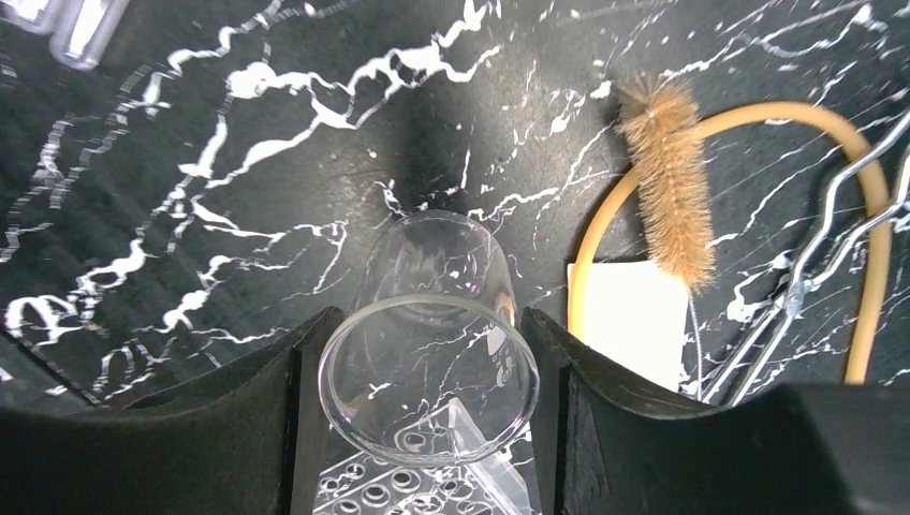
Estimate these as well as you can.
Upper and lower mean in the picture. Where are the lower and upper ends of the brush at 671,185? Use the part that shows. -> 689,293 and 651,74
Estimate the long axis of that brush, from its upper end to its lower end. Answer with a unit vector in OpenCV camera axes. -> [0.33, 0.87, 0.37]
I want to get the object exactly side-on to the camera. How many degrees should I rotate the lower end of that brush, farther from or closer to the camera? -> turn it 21 degrees closer to the camera
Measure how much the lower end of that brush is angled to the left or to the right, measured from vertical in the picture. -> 10 degrees to the right
